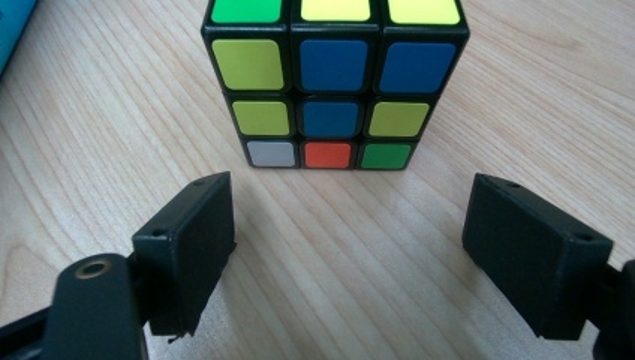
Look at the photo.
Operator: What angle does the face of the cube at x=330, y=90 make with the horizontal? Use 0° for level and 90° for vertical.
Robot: 89°.
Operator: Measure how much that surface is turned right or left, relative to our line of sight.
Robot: Right by 1°.
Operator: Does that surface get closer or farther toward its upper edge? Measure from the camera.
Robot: Closer.
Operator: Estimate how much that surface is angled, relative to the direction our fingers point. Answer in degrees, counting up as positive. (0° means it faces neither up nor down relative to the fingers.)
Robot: -44
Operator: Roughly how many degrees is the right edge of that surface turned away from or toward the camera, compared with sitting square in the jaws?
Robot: 0°.
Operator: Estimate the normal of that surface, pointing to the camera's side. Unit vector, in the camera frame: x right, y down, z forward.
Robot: [-0.01, 0.87, -0.48]
